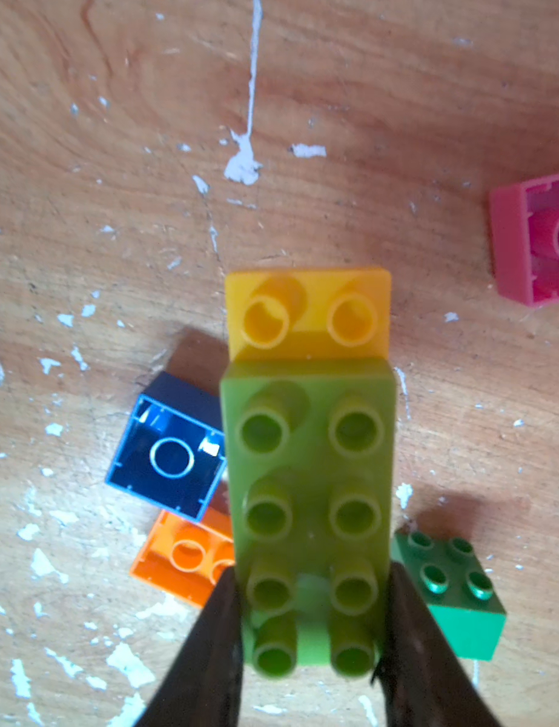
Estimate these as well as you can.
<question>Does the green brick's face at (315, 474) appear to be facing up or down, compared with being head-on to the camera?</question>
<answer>down</answer>
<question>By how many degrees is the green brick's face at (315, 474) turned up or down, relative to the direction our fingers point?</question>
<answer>up by 11°</answer>
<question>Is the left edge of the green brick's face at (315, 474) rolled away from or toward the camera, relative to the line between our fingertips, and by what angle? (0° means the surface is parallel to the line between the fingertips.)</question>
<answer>0°</answer>
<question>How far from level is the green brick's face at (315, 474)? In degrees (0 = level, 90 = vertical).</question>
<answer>2°</answer>
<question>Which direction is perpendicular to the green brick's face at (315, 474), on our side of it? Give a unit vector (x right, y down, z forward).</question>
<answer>x=-0.09, y=0.29, z=-0.95</answer>
